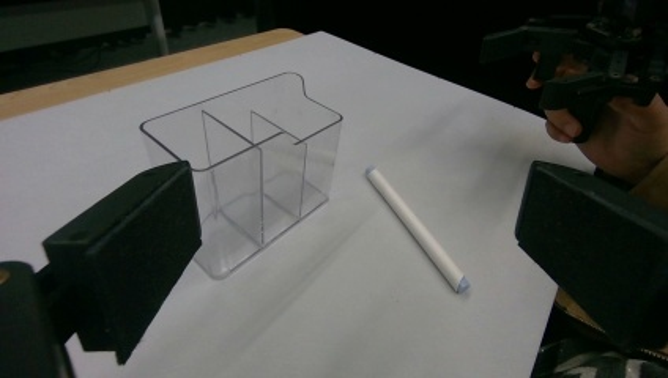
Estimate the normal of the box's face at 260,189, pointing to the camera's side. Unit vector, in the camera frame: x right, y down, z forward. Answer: [0.75, 0.53, -0.40]
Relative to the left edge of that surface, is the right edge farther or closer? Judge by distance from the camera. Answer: farther
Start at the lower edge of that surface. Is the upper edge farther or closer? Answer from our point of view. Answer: closer
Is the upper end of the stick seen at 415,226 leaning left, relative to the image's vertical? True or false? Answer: true
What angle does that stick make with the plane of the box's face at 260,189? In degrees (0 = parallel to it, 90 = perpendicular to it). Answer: 65°
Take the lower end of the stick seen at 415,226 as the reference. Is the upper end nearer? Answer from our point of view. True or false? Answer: false
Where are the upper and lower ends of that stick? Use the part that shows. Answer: 369,168 and 466,290
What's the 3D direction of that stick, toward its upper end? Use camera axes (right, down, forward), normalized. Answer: [-0.41, -0.64, 0.65]
